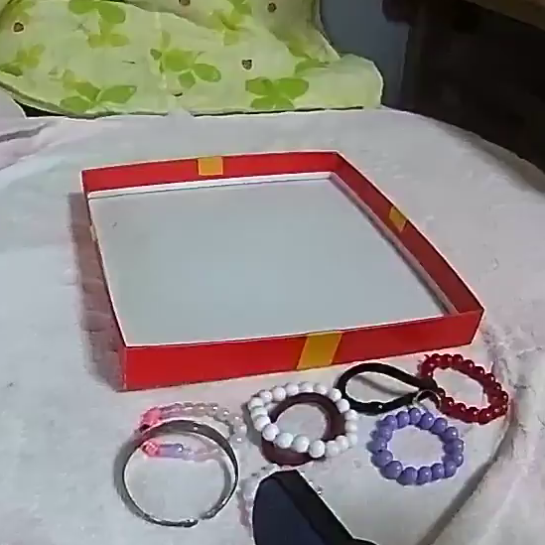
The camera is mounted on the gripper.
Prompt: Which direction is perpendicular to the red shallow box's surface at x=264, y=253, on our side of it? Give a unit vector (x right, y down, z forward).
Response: (0.12, -0.83, -0.55)

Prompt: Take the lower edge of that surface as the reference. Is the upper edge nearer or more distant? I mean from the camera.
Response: more distant

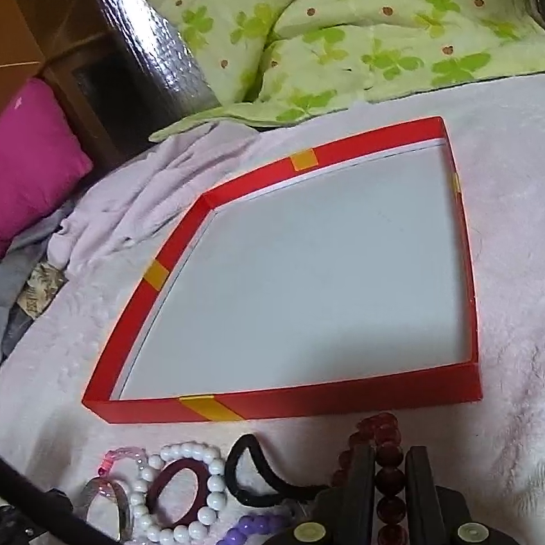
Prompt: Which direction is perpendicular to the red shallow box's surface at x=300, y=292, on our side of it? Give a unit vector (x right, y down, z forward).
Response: (-0.48, -0.70, -0.54)

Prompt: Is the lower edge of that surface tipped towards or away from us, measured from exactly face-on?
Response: towards us

